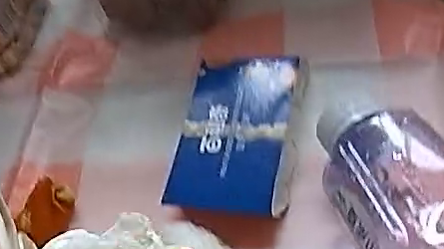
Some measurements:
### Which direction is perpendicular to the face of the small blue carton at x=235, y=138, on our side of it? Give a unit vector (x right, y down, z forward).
(-0.23, -0.58, -0.79)

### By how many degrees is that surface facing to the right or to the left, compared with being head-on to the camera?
Left by 14°.

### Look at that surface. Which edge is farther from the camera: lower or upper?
Upper.

